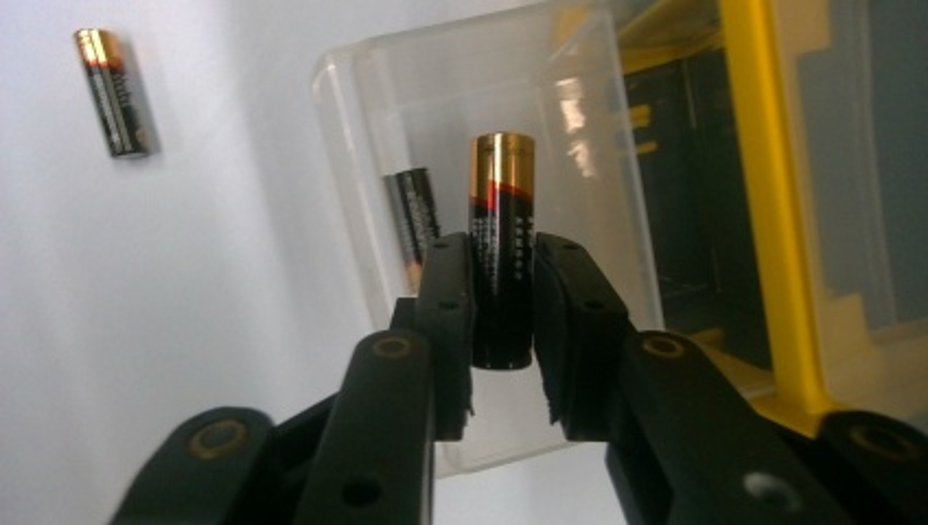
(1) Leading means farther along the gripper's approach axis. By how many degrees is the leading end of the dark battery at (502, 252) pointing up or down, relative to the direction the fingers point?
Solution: up by 72 deg
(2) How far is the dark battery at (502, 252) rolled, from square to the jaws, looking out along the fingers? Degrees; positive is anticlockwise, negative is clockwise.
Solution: 1
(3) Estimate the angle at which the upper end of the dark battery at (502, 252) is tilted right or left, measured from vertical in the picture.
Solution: left by 1 deg
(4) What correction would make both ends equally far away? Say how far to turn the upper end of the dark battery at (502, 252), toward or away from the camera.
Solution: turn it toward the camera by 2 deg
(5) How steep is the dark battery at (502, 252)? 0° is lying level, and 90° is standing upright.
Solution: 7 deg
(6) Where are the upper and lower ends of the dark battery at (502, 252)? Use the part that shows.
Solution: (500, 134) and (504, 368)
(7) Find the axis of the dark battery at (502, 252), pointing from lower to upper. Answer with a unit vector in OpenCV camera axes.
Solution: (-0.02, -1.00, 0.01)
